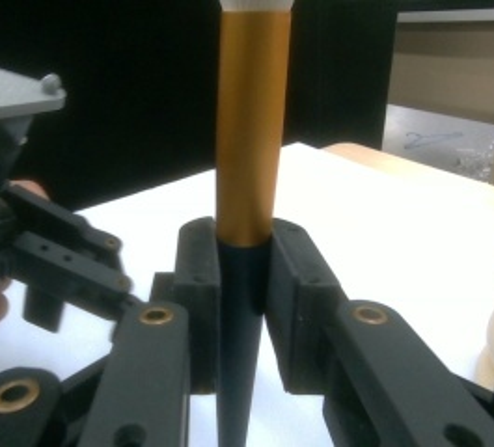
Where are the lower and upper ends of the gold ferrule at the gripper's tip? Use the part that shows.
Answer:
(245, 245) and (254, 12)
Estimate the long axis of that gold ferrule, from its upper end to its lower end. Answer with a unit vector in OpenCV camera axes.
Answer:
[-0.04, 0.91, 0.41]
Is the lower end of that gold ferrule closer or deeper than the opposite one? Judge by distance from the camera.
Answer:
deeper
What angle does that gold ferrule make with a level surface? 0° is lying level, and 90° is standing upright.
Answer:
82°
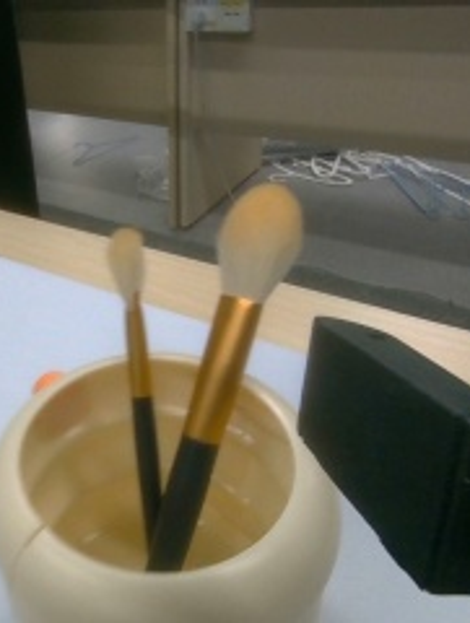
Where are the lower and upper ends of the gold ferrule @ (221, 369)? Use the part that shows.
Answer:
(200, 441) and (242, 298)
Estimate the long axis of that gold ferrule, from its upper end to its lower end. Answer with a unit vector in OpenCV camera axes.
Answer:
[-0.27, 0.96, 0.02]
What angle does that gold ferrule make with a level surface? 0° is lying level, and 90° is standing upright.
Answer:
55°
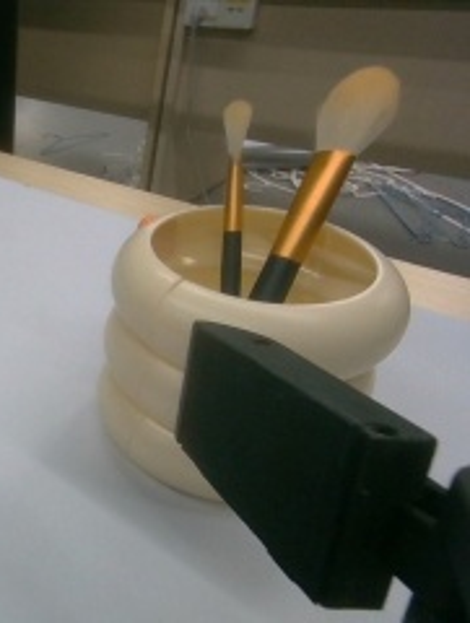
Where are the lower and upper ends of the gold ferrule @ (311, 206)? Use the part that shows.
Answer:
(285, 258) and (338, 149)
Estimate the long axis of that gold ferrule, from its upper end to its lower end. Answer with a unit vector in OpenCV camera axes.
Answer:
[-0.38, 0.92, -0.02]
